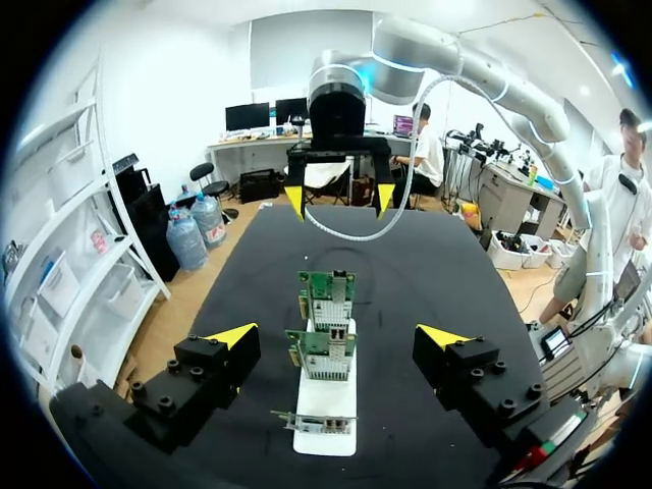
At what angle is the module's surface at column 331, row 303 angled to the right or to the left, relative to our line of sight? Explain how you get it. Normal (right, down, forward): [-0.09, 0.58, -0.81]
Result: to the left by 6°
